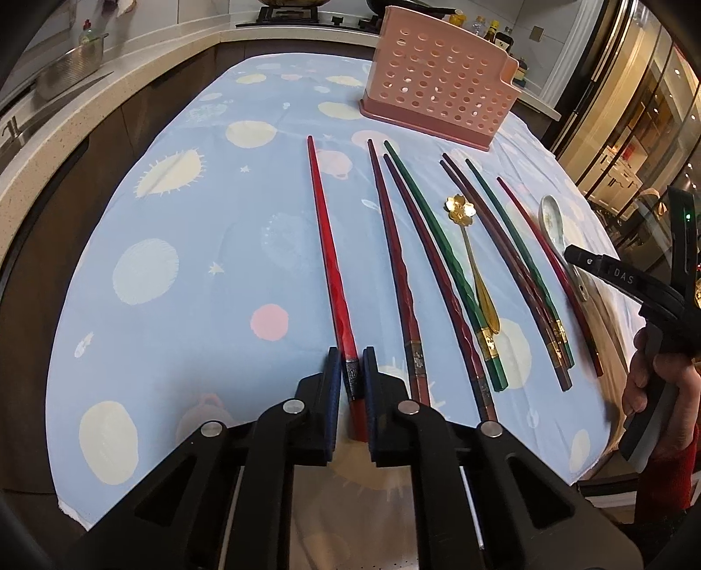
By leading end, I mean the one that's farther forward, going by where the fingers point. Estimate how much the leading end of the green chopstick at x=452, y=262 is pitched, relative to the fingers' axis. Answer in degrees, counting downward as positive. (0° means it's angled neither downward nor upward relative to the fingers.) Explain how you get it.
Ends: upper x=385, y=141; lower x=502, y=390
Axis, lower to upper (right, down, forward): x=-0.22, y=-0.85, z=0.47
Fingers: x=-0.01, y=-0.26, z=0.96
Result: -46
